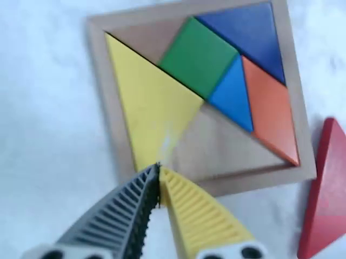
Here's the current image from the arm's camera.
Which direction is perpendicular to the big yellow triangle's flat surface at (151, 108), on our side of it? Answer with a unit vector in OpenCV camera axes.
[0.03, 0.10, -0.99]
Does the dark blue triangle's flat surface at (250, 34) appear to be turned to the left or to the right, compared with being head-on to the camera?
Right
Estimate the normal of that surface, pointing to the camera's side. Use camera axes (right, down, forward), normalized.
[0.08, 0.08, -0.99]
